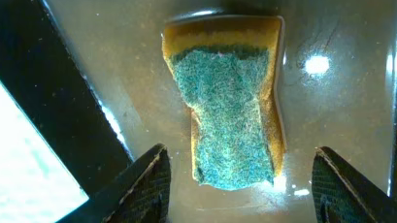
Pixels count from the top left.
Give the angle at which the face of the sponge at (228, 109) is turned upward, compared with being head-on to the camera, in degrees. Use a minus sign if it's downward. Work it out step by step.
Normal (right, down, forward): x=-0.15, y=0.65, z=-0.75
Result: -40

